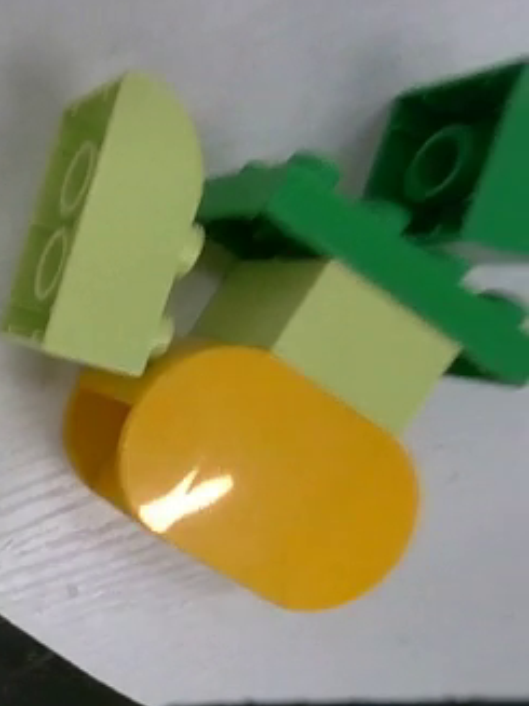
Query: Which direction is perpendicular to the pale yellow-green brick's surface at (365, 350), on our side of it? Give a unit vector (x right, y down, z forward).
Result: x=0.49, y=0.14, z=-0.86
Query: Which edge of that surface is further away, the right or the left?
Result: Right
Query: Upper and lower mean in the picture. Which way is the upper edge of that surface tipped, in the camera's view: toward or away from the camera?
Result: Toward
